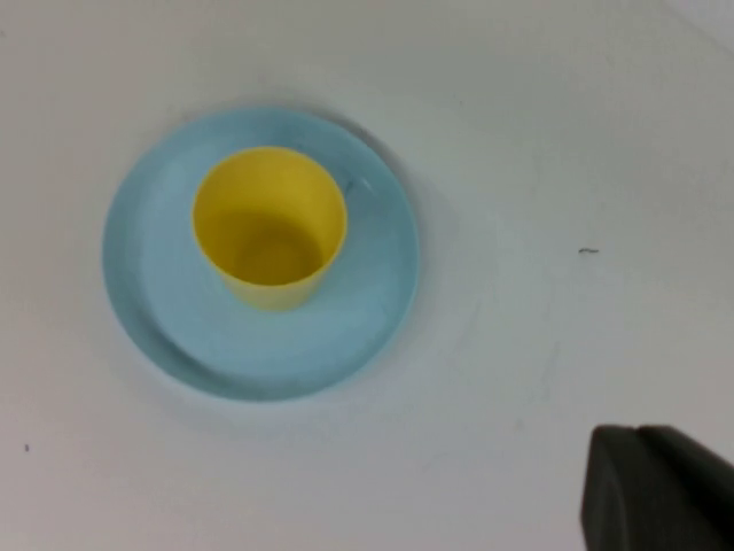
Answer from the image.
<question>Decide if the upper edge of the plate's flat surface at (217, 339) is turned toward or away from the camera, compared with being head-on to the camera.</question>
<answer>away from the camera</answer>
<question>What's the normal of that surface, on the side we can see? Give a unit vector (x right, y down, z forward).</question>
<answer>x=0.12, y=-0.27, z=-0.96</answer>
